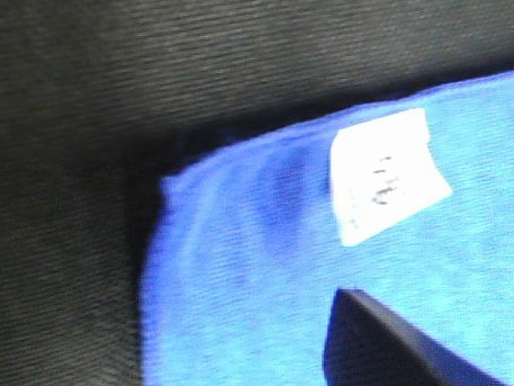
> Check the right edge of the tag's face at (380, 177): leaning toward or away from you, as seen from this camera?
away
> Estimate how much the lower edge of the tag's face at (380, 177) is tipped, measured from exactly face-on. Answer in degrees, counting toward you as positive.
-17
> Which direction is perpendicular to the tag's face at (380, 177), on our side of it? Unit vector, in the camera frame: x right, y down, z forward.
(0.47, 0.25, -0.85)
